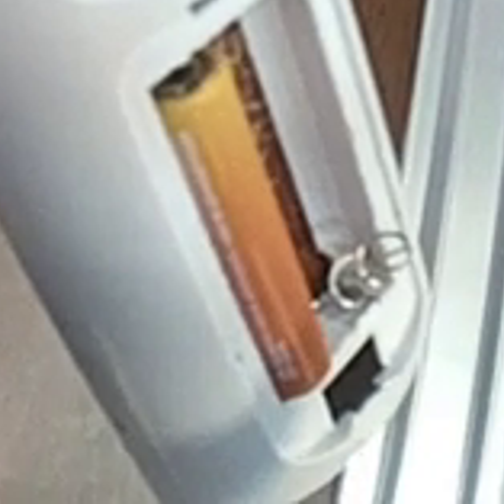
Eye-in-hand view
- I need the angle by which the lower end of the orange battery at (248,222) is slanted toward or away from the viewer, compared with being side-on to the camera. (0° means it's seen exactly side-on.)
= 39° away from the viewer
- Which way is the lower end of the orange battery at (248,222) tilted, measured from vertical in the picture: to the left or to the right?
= to the right
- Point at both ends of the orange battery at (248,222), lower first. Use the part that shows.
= (311,391) and (187,53)
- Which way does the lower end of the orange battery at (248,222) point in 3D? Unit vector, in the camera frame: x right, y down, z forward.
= (0.26, 0.72, 0.64)
